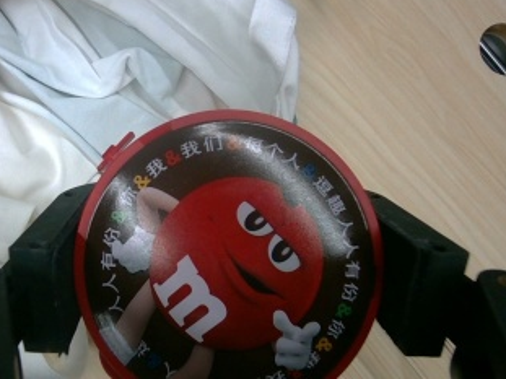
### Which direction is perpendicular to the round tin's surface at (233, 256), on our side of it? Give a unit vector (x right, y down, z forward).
x=0.19, y=0.07, z=-0.98

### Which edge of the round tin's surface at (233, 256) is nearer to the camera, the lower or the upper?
The upper edge.

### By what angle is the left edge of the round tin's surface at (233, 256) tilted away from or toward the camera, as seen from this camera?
8 degrees toward the camera.

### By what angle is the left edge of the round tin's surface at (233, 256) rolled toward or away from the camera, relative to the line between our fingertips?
0 degrees.

